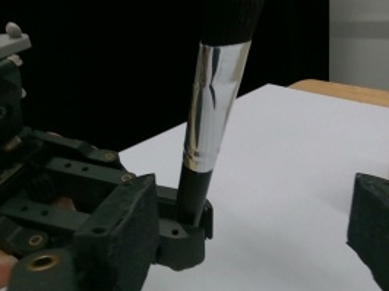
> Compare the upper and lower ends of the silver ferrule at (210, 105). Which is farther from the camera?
Lower.
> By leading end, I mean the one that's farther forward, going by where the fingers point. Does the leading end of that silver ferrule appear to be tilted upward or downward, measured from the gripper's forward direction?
Down.
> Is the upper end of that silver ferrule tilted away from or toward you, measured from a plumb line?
Toward.
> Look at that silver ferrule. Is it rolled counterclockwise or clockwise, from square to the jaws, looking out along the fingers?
CW.
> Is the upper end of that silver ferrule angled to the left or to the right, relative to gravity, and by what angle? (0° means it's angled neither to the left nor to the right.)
Right by 24 degrees.
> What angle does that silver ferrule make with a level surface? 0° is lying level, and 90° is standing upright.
65 degrees.
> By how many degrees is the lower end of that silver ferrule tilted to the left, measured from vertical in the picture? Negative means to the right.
12
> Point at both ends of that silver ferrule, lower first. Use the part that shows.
(196, 171) and (225, 35)
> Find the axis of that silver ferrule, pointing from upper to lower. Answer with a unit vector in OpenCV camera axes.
(-0.16, 0.81, 0.57)
